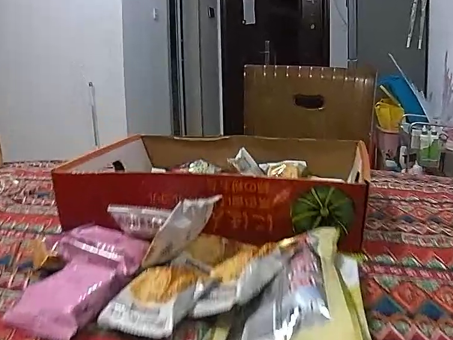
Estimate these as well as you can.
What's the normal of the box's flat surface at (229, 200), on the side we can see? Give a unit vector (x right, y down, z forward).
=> (-0.26, 0.27, -0.93)
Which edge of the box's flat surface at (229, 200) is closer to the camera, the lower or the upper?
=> upper
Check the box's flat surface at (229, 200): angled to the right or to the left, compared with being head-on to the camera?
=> left
